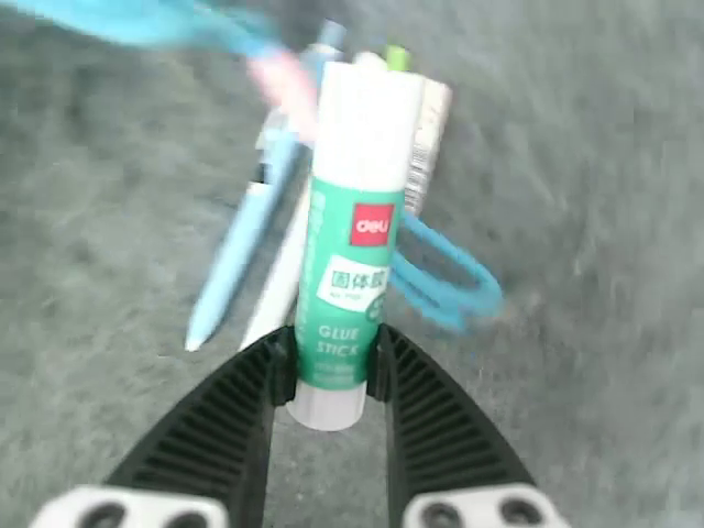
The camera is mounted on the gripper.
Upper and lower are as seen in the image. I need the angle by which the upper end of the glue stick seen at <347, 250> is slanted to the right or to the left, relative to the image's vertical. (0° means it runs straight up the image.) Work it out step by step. Ends: upper <379, 68>; lower <316, 429>
Result: Right by 10°
